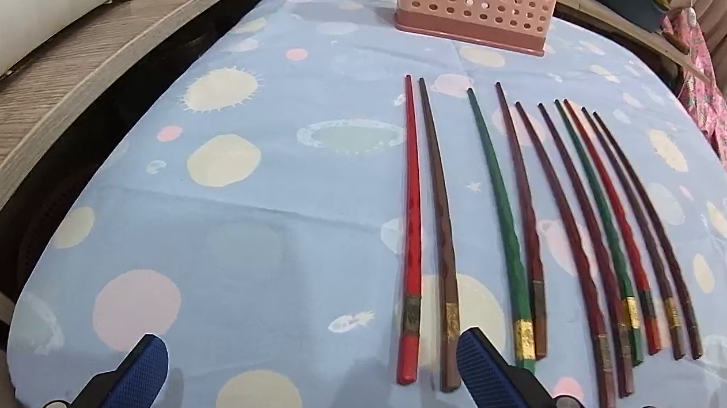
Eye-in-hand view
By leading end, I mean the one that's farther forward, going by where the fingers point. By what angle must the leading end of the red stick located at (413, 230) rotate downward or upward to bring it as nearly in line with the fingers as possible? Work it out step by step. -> Ends: upper (407, 75); lower (406, 384)
Axis, lower to upper (right, down, forward): [0.08, -0.75, 0.66]
Fingers: [-0.16, -0.20, 0.97]
Result: Turn it 39° down.
